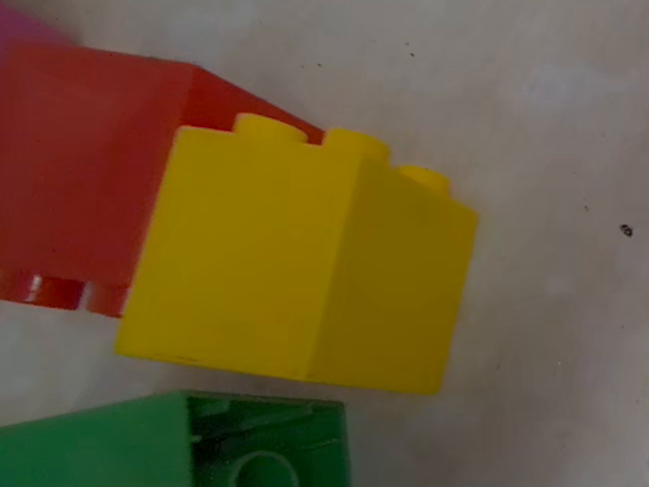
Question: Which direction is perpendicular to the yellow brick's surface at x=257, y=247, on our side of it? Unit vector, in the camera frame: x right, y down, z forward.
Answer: (-0.61, -0.23, -0.75)

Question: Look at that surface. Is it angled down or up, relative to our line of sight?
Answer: Up.

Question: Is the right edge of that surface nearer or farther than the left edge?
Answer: Nearer.

